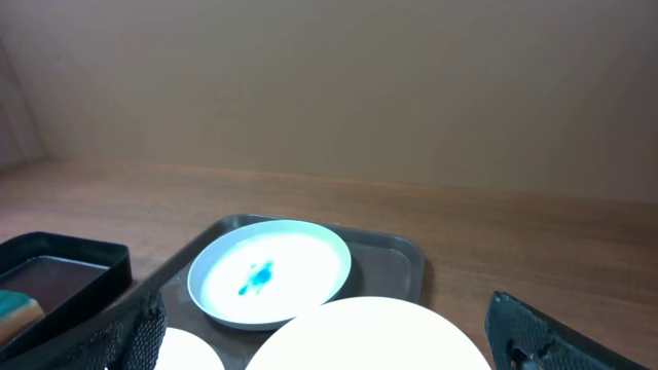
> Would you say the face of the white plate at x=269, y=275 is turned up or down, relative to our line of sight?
Up.
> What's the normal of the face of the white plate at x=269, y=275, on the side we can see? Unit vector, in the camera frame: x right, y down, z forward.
x=-0.05, y=-0.89, z=-0.46
